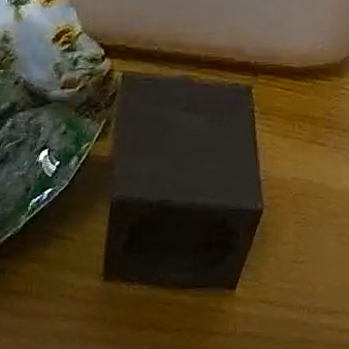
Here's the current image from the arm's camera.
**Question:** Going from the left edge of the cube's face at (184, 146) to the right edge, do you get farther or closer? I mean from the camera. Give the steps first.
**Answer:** Normal (right, down, forward): [0.15, -0.65, -0.75]
Result: farther

